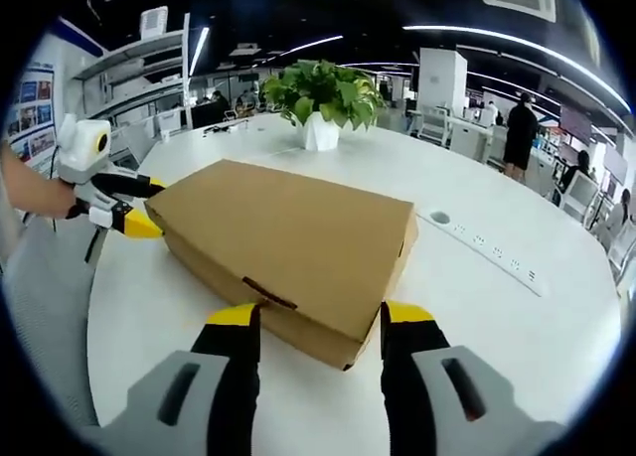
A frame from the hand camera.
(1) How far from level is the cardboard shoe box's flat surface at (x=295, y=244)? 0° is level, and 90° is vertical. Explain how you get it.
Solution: Normal (right, down, forward): [-0.02, -0.78, -0.62]
Up: [-0.01, -0.80, -0.61]
Result: 1°.
